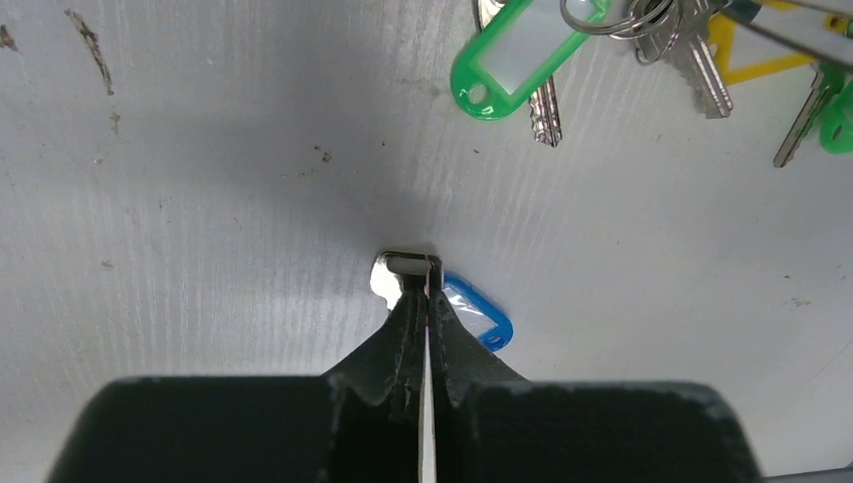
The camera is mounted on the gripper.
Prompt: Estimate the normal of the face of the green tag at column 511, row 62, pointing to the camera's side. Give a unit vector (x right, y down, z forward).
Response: x=0.19, y=0.46, z=-0.87

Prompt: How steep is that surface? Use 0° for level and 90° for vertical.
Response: 7 degrees

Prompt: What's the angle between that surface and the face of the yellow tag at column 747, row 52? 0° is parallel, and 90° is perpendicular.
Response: 8 degrees

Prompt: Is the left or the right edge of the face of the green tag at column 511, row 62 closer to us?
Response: left

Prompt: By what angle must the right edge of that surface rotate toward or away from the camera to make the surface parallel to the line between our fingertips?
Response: turn it toward the camera by 12 degrees

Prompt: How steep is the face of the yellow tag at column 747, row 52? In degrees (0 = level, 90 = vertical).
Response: 0 degrees

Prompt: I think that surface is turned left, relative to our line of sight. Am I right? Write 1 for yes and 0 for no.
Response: 0

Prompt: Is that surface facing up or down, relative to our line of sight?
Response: down

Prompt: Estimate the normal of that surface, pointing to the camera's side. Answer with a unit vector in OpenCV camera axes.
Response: x=0.27, y=0.54, z=-0.80

